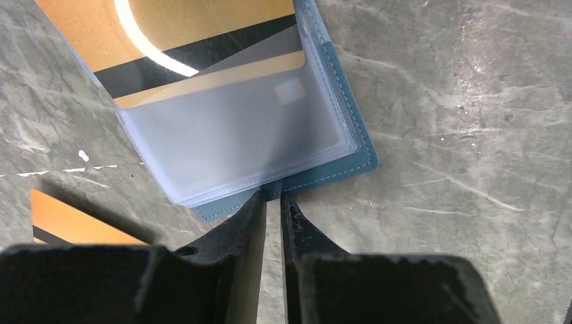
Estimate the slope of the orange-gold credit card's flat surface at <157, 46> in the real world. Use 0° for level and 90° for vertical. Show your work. Normal (right, down, forward): [-0.02, 0.63, -0.78]
Up: [-0.20, 0.47, -0.86]
Result: 15 degrees.
